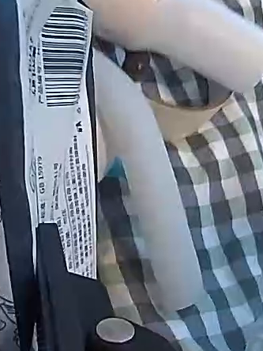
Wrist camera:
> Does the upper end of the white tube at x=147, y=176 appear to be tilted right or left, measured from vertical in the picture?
Left.
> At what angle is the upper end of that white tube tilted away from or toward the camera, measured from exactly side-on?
2° toward.
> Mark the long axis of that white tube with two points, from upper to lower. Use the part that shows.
x=102, y=47 and x=187, y=307
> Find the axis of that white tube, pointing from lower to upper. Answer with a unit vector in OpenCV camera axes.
(-0.32, -0.95, -0.02)
